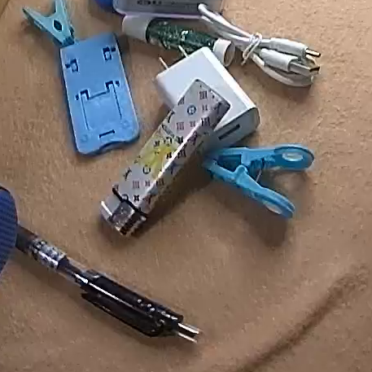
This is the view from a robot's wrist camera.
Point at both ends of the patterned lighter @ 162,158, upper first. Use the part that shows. 213,89 and 111,226
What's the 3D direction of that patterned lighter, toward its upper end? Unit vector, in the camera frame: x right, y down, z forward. [0.58, -0.77, -0.24]
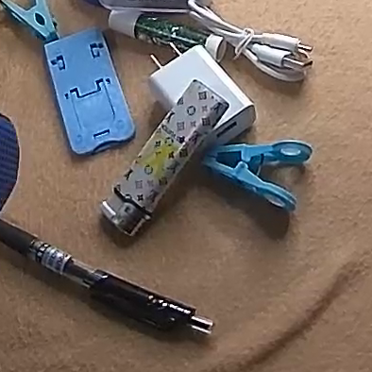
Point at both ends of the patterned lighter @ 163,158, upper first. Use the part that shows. 213,91 and 112,225
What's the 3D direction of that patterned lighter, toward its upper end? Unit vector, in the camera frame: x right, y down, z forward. [0.58, -0.78, -0.24]
